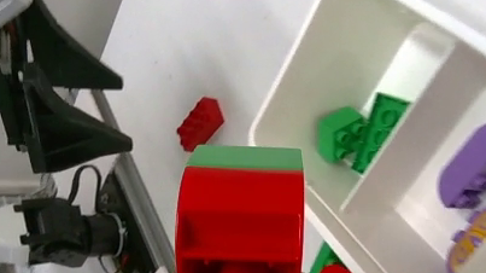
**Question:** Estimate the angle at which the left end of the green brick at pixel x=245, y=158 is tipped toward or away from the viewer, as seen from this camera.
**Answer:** Away by 3°.

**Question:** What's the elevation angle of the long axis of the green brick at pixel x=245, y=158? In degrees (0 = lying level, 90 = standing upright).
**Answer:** 47°.

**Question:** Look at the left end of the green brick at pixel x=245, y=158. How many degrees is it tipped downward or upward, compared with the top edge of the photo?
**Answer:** Up by 3°.

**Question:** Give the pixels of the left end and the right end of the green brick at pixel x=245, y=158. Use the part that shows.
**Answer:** x=187, y=155 and x=302, y=161

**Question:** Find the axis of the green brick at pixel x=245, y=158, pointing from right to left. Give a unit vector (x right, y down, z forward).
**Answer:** [-1.00, -0.05, 0.06]

